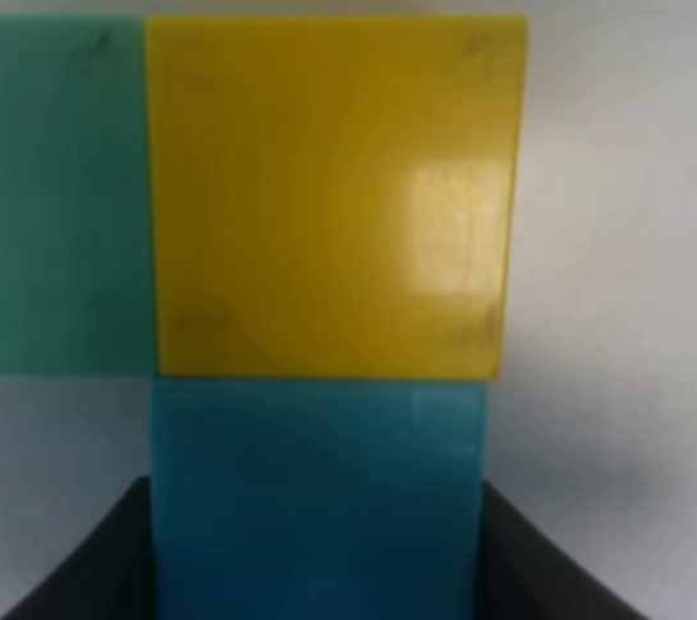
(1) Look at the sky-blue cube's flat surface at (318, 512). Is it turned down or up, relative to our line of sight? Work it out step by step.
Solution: Normal (right, down, forward): [0.08, 0.23, -0.97]
Result: down
